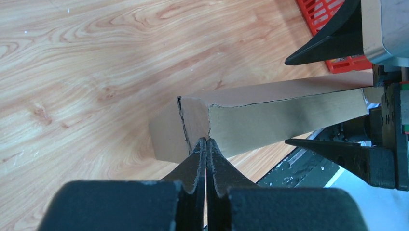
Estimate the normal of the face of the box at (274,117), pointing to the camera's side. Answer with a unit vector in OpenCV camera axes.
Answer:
(0.44, 0.09, -0.90)
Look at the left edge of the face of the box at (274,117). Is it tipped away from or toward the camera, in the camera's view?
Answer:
Toward
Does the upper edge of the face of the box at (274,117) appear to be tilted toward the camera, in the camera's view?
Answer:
Yep
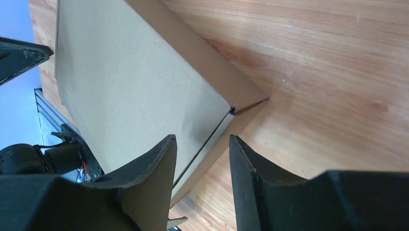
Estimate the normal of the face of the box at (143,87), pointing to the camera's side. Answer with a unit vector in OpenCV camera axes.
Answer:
(-0.60, 0.21, -0.77)
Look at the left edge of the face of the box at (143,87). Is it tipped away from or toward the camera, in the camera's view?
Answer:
Away
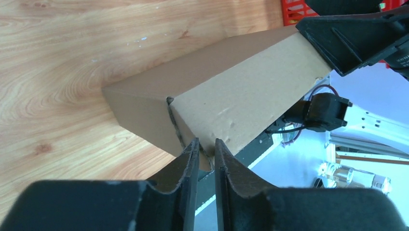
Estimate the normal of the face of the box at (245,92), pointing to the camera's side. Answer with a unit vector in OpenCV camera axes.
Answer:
(0.36, -0.33, -0.87)
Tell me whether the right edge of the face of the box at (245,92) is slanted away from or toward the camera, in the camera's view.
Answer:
Away
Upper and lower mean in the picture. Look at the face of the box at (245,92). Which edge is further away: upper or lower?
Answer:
Upper
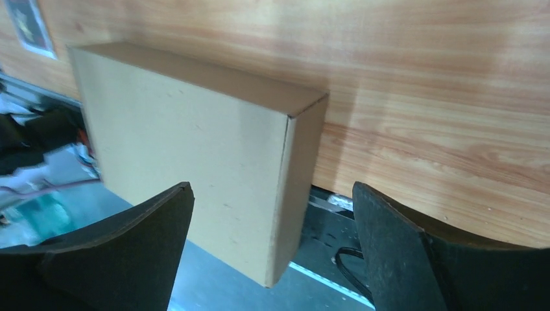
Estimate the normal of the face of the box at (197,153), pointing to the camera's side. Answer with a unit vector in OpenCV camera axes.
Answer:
(-0.49, 0.40, -0.77)
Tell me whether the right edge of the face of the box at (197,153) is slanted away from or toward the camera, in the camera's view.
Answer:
Toward
